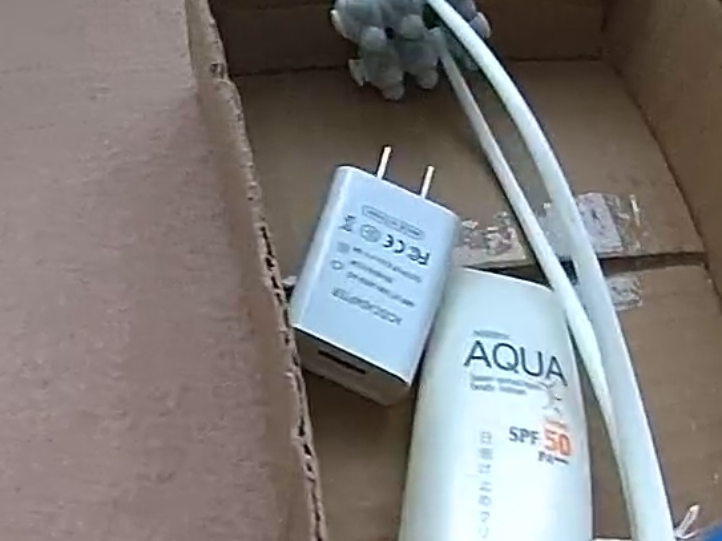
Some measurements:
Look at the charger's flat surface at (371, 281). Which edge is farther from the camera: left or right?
right
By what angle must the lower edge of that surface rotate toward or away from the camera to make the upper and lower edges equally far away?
turn it away from the camera by 23°
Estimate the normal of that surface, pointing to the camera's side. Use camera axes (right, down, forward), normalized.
[0.22, -0.40, -0.89]
